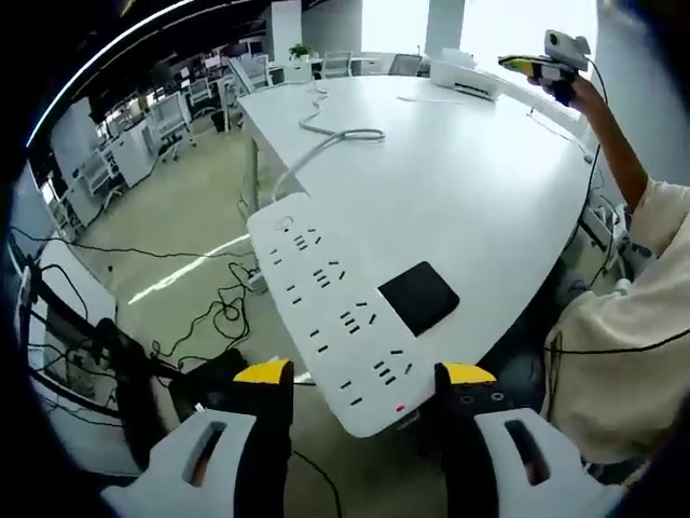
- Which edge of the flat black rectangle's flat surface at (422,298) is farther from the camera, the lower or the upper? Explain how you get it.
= Normal (right, down, forward): [-0.04, -0.59, -0.80]
Result: upper
